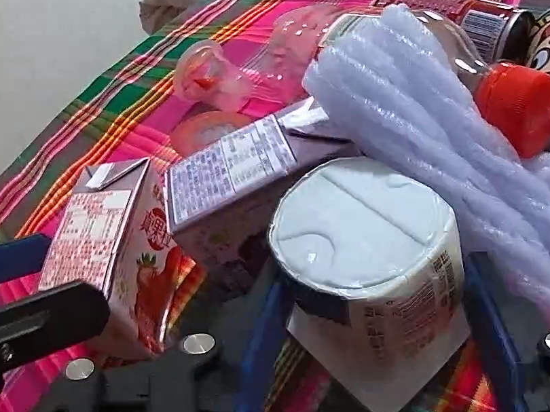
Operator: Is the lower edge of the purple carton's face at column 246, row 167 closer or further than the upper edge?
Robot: Closer.
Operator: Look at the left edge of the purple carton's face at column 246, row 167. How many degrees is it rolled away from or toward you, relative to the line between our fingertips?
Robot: Away from me by 14°.
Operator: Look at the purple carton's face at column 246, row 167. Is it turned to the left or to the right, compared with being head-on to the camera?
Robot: To the left.
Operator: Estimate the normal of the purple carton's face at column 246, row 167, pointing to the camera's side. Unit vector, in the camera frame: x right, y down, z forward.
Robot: (-0.40, -0.59, -0.70)
